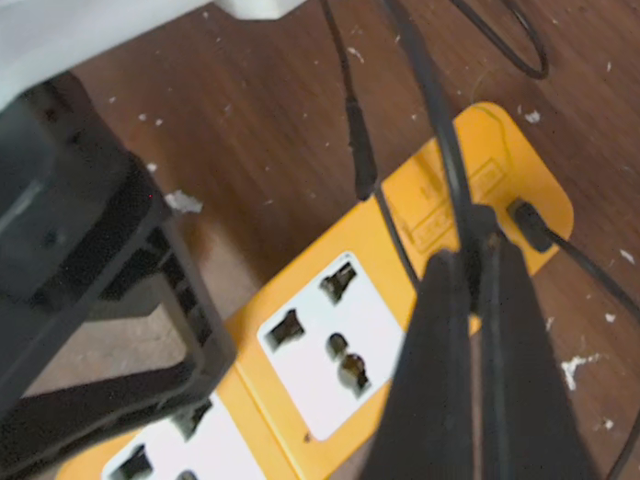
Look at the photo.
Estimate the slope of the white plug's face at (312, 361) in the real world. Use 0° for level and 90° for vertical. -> 1 degree
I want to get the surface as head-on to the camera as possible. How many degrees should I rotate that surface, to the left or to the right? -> Turn it to the right by 8 degrees
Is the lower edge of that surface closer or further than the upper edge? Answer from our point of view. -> Further
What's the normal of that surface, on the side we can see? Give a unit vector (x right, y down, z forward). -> (-0.14, 0.14, -0.98)
